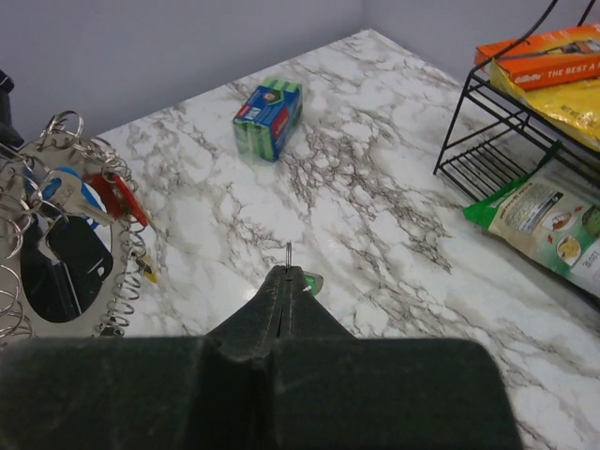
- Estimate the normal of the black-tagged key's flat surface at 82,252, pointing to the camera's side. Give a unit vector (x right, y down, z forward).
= [0.92, -0.07, -0.38]
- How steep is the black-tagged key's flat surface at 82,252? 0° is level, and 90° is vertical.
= 72°
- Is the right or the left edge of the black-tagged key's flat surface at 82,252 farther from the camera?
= the right edge
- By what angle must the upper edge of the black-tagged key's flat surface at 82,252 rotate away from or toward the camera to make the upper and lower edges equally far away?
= turn it toward the camera by 2°
